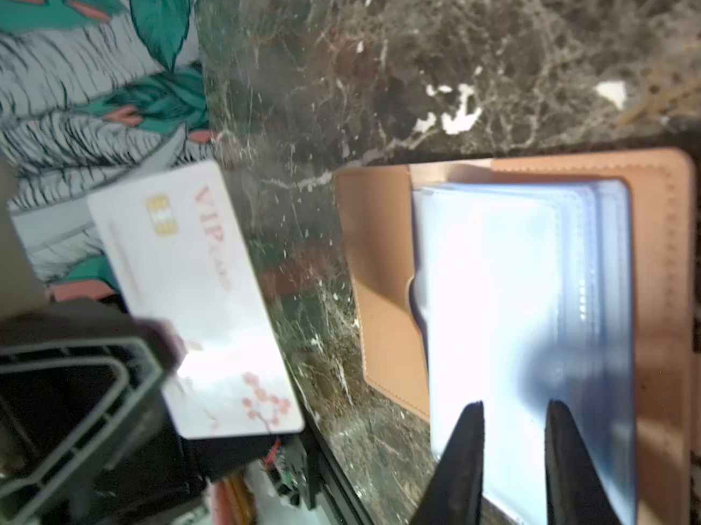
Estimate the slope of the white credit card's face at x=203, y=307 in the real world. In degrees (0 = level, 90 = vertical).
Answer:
33 deg
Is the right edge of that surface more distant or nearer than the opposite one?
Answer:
nearer
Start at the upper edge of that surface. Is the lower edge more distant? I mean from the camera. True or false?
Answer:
true
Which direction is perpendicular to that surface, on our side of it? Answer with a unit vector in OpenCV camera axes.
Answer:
(-0.55, 0.33, -0.77)
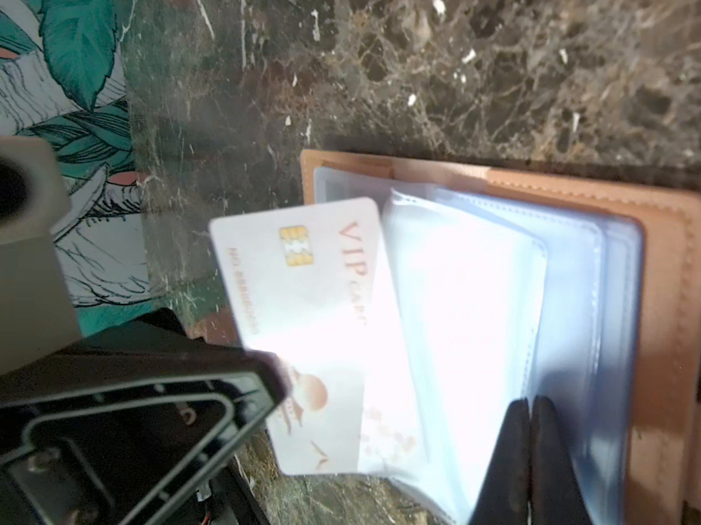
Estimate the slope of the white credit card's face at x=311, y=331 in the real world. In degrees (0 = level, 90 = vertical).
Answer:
36 deg
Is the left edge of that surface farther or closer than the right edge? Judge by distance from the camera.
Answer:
farther
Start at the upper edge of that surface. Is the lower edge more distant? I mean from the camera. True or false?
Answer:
true
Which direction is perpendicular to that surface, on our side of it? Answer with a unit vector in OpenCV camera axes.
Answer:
(-0.43, 0.32, -0.85)
